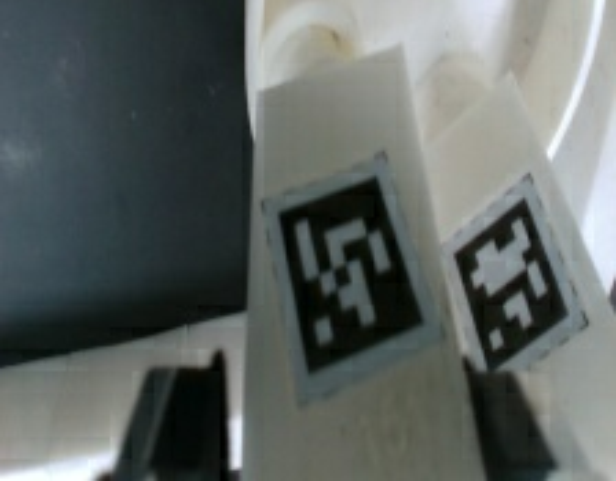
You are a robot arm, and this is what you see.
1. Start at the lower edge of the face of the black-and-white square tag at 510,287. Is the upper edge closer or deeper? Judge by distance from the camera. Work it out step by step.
Normal (right, down, forward): x=-0.48, y=-0.38, z=-0.79
Result: deeper
